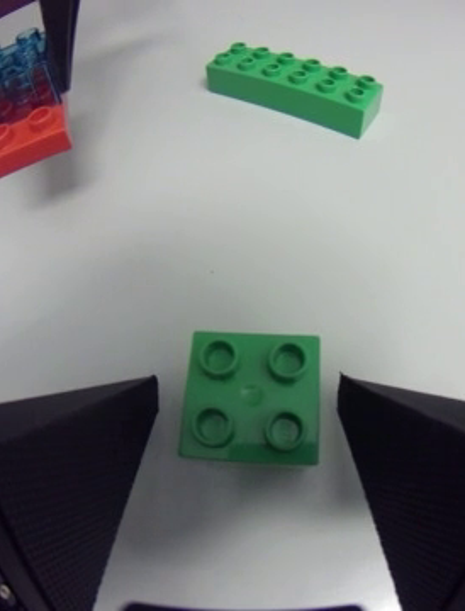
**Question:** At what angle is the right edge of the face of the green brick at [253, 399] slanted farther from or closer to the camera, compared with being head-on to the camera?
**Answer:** closer to the camera by 1 deg

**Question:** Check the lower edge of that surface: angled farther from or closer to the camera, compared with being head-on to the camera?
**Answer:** closer to the camera

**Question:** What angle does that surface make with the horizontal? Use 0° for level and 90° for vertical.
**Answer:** 3 deg

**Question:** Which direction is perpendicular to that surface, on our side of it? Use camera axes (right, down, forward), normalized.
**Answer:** x=-0.07, y=-0.39, z=-0.92

